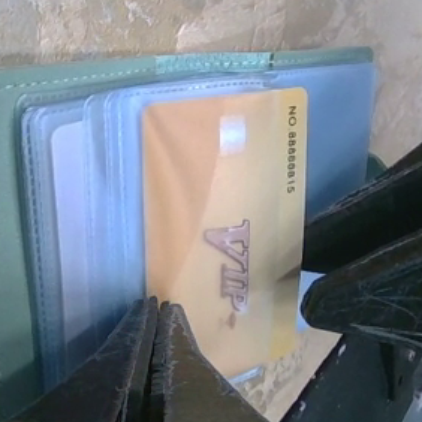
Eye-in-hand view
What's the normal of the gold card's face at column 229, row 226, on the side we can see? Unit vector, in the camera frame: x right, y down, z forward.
[0.58, 0.28, -0.76]
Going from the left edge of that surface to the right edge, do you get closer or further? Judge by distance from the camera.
further
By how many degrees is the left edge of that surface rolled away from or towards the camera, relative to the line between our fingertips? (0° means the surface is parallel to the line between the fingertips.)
33 degrees towards the camera
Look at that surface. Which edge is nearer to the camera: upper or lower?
the upper edge
